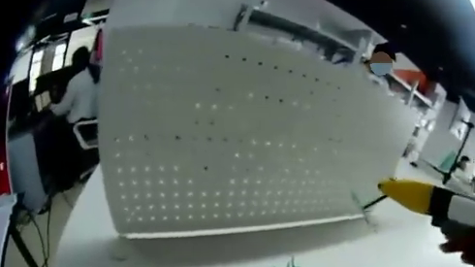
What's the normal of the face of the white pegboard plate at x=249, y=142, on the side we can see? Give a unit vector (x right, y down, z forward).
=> (0.21, 0.33, -0.92)
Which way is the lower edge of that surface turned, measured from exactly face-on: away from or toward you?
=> away from me
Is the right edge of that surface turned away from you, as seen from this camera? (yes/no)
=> yes
